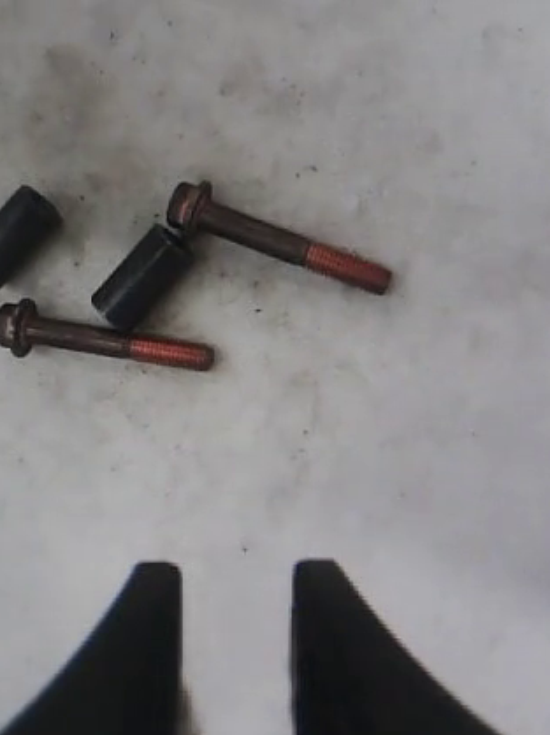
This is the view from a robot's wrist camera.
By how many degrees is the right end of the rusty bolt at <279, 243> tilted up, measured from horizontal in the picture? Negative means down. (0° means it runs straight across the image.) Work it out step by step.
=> Ends: right <389, 284>; left <169, 202>
Result: -20
